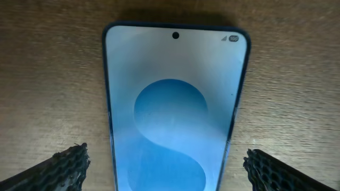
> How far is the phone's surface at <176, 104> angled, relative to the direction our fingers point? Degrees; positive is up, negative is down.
4
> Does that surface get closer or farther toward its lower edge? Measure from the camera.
farther
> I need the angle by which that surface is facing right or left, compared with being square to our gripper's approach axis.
left by 2°
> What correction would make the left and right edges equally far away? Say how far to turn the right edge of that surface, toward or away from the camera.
turn it away from the camera by 1°
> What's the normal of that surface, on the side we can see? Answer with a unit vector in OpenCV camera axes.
(-0.04, 0.37, -0.93)
